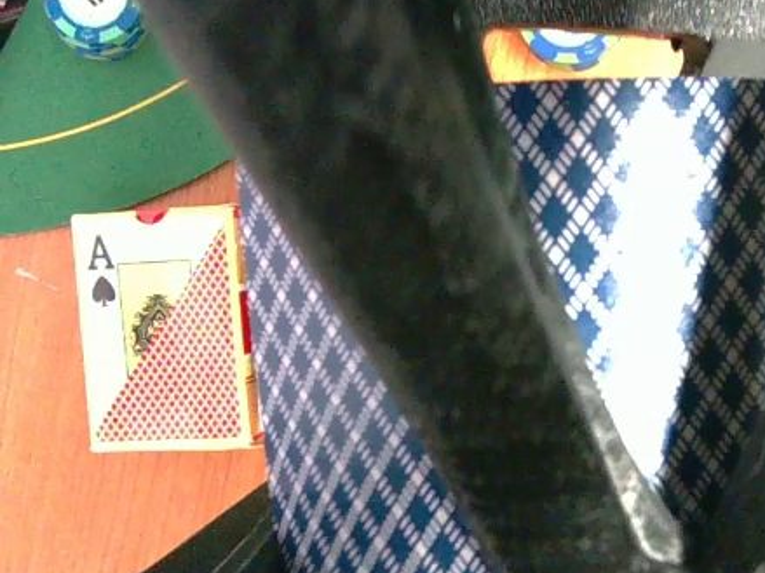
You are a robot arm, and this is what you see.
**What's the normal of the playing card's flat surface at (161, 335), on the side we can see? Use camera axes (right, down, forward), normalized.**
(-0.29, 0.10, -0.95)

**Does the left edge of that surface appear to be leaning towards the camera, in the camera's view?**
No.

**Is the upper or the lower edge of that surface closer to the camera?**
The upper edge.

